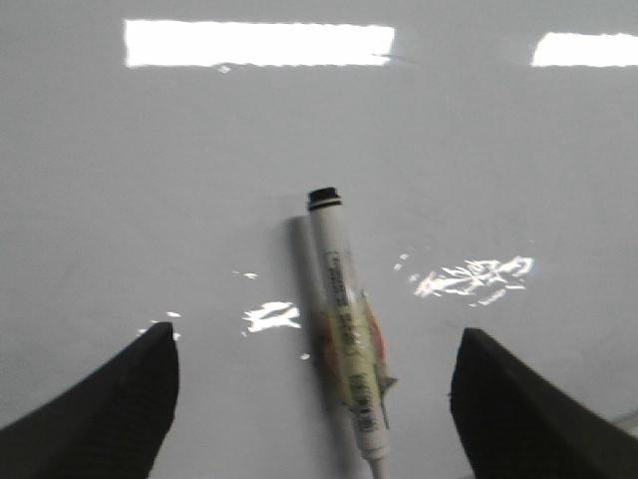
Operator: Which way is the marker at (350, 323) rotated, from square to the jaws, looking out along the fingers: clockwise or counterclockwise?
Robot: counterclockwise
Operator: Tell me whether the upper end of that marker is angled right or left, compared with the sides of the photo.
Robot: left
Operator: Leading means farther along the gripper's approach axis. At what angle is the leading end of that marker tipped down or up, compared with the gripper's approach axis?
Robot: 64° up
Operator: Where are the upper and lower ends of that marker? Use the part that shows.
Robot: (321, 189) and (383, 478)
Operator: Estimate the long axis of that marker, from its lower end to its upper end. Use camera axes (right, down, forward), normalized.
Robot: (-0.21, -0.98, 0.05)
